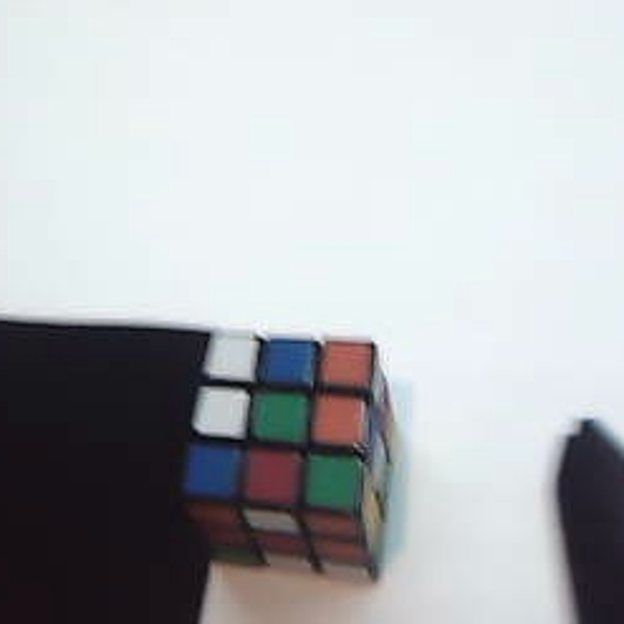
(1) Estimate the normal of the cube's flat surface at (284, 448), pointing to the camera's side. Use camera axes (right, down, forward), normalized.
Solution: [-0.15, -0.51, -0.85]
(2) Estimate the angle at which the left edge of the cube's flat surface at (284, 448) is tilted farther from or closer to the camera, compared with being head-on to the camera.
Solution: farther by 10 degrees
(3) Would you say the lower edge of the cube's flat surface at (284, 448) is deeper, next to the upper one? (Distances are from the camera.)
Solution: no
